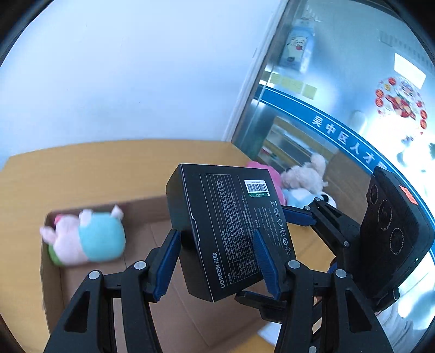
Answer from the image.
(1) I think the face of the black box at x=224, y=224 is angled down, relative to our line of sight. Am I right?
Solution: nope
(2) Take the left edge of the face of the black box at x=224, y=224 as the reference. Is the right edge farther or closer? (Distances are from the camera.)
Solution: farther
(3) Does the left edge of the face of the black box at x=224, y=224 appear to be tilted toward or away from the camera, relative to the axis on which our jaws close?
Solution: toward
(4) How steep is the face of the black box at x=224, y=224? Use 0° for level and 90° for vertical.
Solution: 29 degrees
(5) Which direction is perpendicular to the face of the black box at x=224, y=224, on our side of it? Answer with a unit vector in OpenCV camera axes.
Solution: [0.48, -0.40, -0.78]
